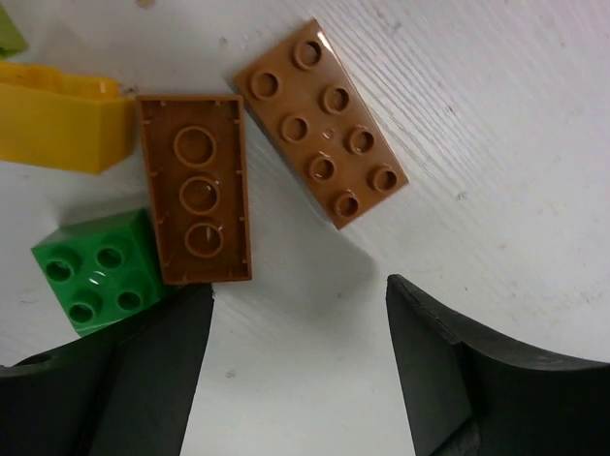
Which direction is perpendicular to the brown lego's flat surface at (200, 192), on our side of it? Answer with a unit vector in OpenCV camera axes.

x=0.15, y=0.32, z=-0.94

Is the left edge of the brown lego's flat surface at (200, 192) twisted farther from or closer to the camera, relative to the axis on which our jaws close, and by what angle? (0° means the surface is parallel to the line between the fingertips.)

closer by 10°

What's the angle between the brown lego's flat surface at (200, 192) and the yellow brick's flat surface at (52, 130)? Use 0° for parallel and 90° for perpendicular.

2°

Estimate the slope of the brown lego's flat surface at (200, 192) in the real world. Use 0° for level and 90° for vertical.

2°

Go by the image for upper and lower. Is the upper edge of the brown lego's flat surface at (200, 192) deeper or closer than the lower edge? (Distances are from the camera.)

closer

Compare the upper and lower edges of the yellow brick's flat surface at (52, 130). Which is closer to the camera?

upper

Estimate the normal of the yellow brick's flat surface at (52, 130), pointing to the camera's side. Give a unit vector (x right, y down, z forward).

x=0.13, y=0.35, z=-0.93

